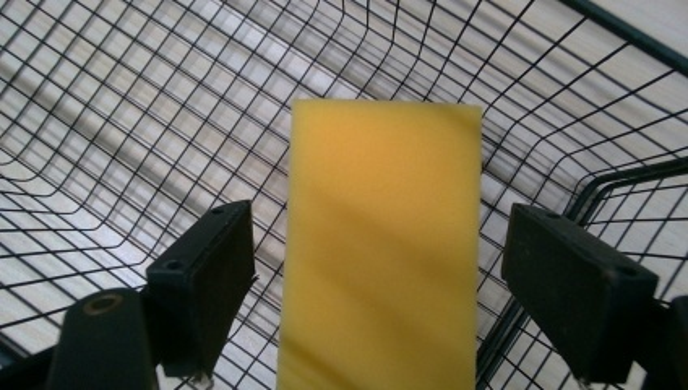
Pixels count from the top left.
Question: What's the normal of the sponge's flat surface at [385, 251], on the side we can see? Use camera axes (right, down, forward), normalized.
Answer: x=-0.03, y=-0.12, z=-0.99

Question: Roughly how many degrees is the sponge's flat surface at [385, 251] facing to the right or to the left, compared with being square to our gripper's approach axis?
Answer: Left by 2°

